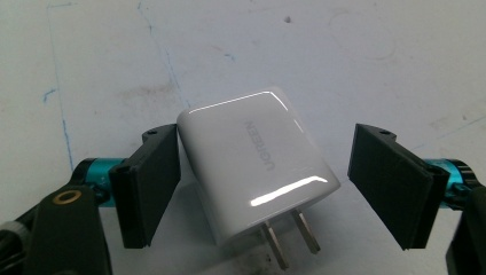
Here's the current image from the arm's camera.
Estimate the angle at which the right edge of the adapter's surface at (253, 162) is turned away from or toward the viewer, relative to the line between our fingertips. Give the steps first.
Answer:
Normal (right, down, forward): [0.08, -0.50, -0.86]
Line between the fingertips: [1.00, 0.00, 0.00]
Result: away from the viewer by 4 deg
